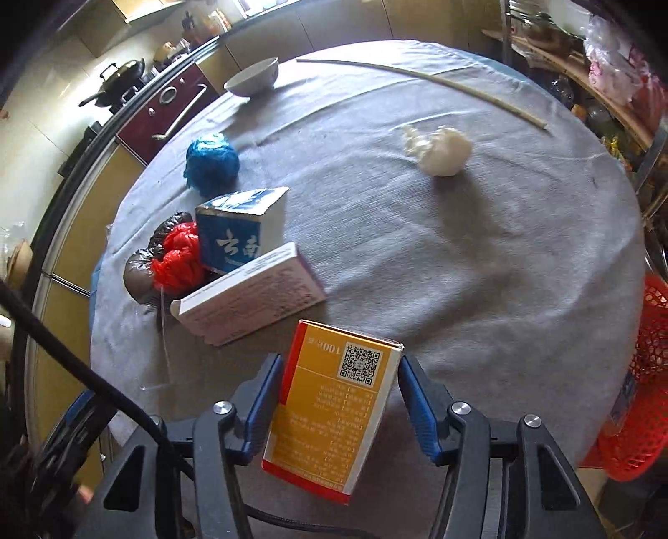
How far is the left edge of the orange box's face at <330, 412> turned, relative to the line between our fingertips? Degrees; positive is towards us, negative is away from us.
-15
